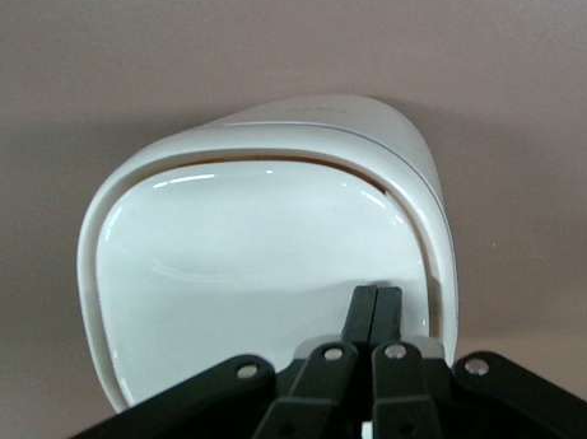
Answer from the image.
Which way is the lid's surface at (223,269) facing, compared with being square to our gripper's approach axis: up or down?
down

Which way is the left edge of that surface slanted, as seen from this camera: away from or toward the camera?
away

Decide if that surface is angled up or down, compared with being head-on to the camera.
down

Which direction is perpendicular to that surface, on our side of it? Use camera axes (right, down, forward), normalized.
[-0.27, 0.43, -0.86]

